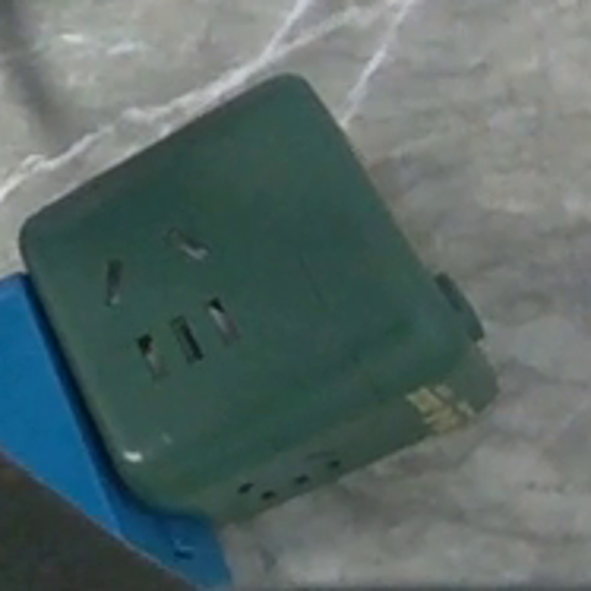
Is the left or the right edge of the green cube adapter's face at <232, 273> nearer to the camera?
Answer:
Right
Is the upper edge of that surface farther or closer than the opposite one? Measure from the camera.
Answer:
Farther
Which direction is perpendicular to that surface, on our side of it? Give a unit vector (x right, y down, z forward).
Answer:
(-0.18, -0.19, -0.96)
